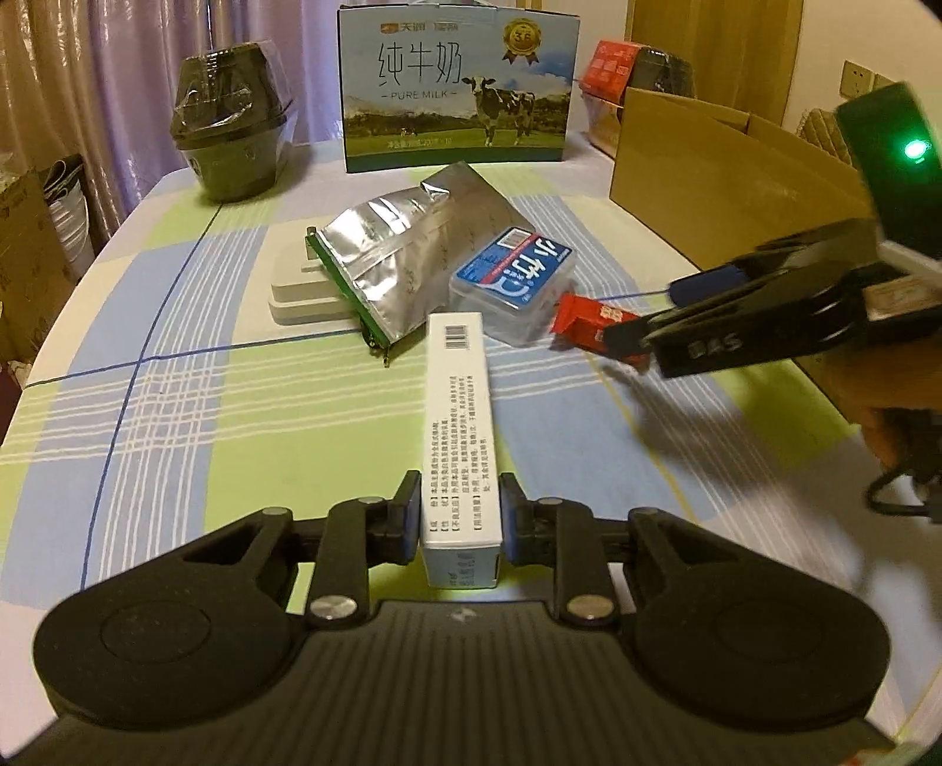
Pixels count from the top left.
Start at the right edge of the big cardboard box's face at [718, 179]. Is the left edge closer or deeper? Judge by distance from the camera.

Deeper.

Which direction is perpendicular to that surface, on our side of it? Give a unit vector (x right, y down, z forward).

(-0.94, 0.24, -0.23)

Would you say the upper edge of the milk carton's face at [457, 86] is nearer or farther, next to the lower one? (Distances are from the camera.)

Nearer.

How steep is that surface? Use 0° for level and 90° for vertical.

90°.

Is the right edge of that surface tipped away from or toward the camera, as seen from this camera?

Away from the camera.

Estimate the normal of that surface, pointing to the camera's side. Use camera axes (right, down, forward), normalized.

(0.27, 0.71, -0.65)

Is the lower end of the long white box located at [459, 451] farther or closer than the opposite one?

Closer.

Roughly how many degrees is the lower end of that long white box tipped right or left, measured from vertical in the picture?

2° right.

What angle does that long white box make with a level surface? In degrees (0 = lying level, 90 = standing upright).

3°.

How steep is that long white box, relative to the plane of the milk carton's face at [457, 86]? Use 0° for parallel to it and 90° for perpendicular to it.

76°.

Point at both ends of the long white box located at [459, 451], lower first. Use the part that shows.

[463, 589] and [455, 312]

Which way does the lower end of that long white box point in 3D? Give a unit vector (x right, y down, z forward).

(0.04, 0.69, -0.72)

